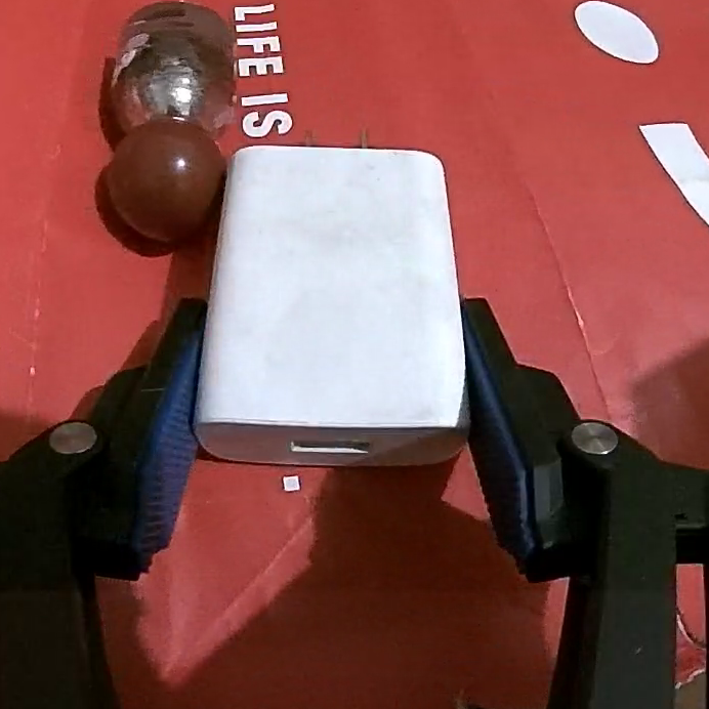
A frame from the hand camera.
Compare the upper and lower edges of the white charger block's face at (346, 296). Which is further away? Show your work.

Normal (right, down, forward): [0.06, -0.37, -0.93]
Result: Upper.

